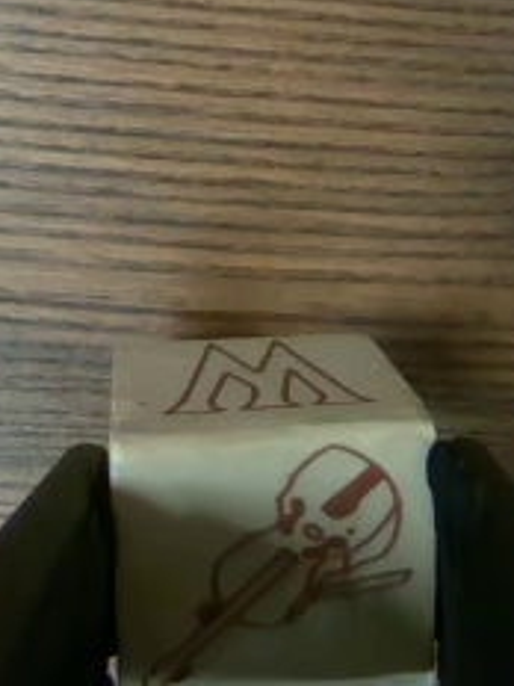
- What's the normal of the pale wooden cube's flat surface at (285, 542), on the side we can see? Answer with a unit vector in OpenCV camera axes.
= x=0.10, y=0.20, z=-0.97
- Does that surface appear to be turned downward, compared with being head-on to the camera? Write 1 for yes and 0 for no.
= 1
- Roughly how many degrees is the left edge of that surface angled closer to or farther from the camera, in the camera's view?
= closer by 8 degrees
